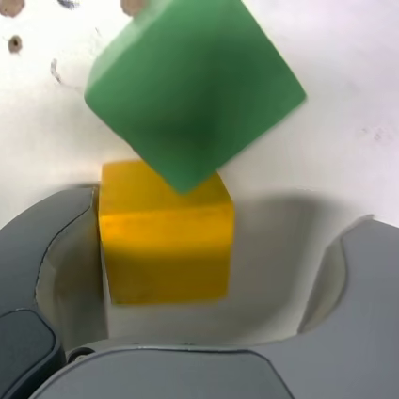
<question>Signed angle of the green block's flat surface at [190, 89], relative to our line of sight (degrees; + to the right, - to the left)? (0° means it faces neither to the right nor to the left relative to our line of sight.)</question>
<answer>10</answer>
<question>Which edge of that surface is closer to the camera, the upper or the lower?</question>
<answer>the upper edge</answer>
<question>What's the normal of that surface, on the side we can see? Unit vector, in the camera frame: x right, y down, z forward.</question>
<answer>(0.18, 0.50, -0.85)</answer>
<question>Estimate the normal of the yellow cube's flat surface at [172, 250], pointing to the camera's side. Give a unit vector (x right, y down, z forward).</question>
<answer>(0.21, 0.30, -0.93)</answer>
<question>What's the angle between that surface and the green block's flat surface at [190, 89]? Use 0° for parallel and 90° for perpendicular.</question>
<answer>13°</answer>
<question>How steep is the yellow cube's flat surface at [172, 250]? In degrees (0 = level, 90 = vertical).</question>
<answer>13°</answer>
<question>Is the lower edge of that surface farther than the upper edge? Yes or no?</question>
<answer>yes</answer>
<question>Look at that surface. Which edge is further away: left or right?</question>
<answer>the right edge</answer>
